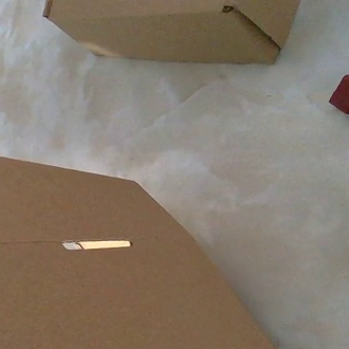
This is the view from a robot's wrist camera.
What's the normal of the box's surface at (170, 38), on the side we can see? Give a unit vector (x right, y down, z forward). (-0.37, 0.93, -0.09)
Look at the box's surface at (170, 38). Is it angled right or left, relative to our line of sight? left
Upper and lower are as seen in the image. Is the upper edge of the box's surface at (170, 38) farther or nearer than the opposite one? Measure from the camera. nearer
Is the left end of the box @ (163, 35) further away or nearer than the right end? further away
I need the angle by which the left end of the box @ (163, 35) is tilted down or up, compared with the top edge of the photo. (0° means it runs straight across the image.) 1 degree up
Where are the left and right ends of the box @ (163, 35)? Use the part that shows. (45, 33) and (290, 38)
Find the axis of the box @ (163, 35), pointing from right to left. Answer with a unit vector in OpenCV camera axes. (-0.77, -0.25, 0.59)
